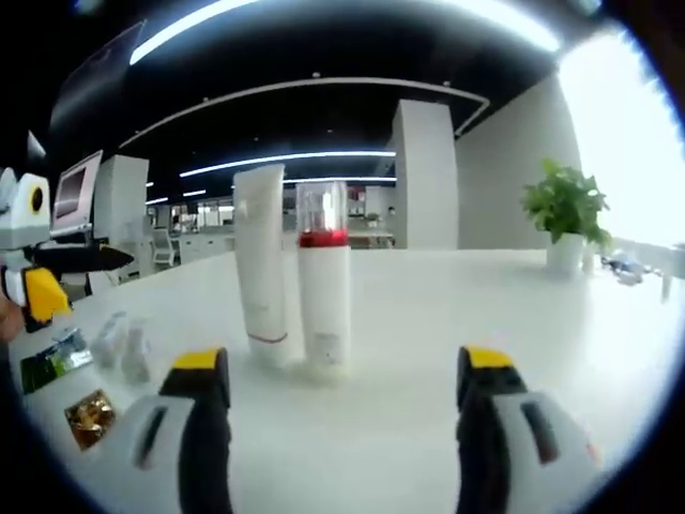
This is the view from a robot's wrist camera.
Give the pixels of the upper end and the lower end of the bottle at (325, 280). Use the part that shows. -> (321, 181) and (330, 378)
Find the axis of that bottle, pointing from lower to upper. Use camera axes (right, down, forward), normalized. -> x=-0.03, y=-1.00, z=-0.08
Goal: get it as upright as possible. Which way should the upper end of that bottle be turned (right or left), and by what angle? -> turn it right by 1°
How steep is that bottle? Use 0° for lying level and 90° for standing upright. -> 86°
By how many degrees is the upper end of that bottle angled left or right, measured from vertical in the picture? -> left by 3°
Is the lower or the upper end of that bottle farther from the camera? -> the lower end
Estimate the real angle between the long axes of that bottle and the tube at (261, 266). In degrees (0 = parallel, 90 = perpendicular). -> 4°
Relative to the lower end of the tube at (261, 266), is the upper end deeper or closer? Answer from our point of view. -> closer
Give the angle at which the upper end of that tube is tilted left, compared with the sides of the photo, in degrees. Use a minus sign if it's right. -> 3
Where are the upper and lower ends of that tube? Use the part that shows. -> (260, 165) and (272, 366)
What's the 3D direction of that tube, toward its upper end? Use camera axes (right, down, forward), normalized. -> x=0.00, y=-0.99, z=-0.14
